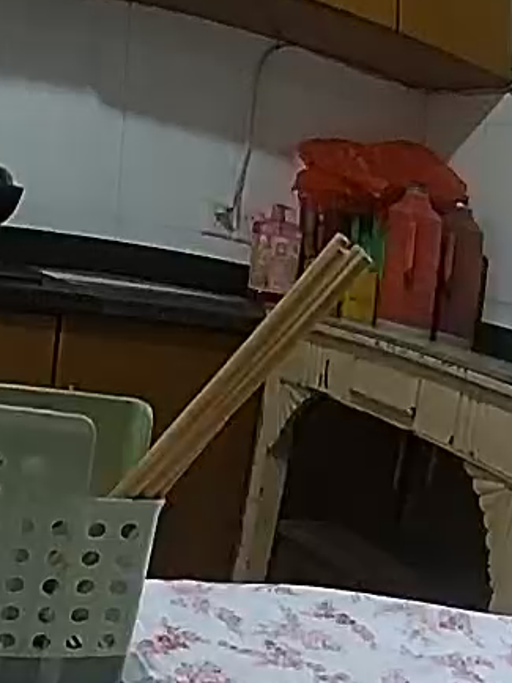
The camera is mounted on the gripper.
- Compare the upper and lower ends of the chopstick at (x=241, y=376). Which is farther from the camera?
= Lower.
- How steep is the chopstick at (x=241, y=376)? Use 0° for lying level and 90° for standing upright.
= 58 deg.
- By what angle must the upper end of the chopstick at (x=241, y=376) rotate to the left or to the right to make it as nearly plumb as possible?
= Turn it 31 deg left.
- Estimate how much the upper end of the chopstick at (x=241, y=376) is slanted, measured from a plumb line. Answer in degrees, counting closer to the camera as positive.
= 10
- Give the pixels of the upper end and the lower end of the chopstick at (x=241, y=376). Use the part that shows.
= (x=355, y=247) and (x=124, y=506)
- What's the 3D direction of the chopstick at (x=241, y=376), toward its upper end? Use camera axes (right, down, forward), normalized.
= x=0.66, y=-0.73, z=-0.19
